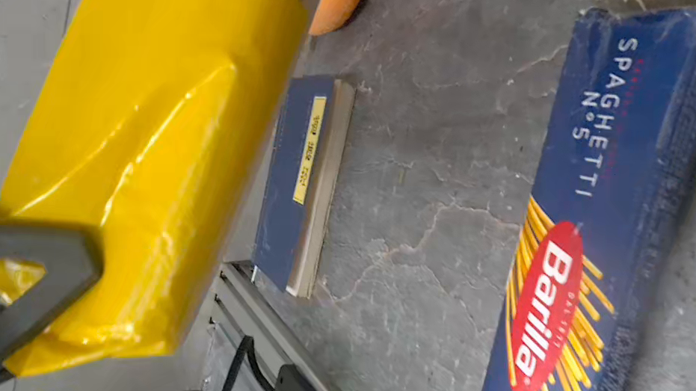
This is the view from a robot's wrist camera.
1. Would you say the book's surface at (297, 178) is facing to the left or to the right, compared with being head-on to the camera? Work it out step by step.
Normal (right, down, forward): [-0.86, -0.21, -0.46]
Result: to the left
